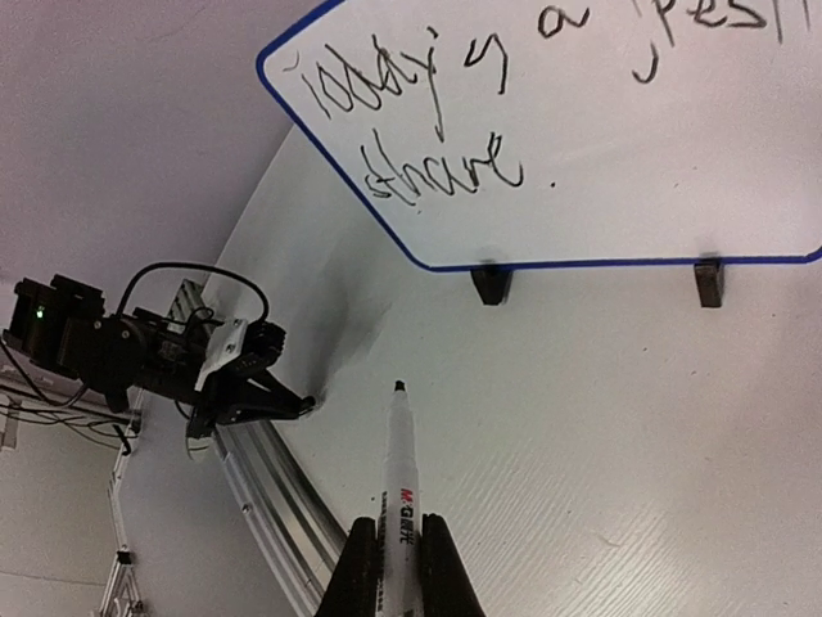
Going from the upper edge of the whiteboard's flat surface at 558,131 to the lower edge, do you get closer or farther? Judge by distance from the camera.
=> Farther
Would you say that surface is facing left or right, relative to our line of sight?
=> Left
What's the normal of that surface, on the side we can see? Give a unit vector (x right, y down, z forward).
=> [-0.42, 0.80, -0.42]
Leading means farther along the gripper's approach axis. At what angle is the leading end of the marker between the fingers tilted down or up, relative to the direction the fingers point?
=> 1 degree up
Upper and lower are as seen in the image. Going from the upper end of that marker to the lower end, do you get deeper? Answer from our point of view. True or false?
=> False
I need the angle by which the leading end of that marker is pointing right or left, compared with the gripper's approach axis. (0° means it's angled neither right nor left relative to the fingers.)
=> 1 degree right
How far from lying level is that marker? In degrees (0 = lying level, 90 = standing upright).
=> 29 degrees
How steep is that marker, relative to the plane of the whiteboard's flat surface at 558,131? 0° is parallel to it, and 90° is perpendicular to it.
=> 48 degrees
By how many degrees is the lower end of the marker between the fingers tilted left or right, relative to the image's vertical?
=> 2 degrees left
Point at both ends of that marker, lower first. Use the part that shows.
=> 396,616 and 402,382
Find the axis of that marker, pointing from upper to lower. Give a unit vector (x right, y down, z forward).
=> [0.00, 0.45, -0.89]
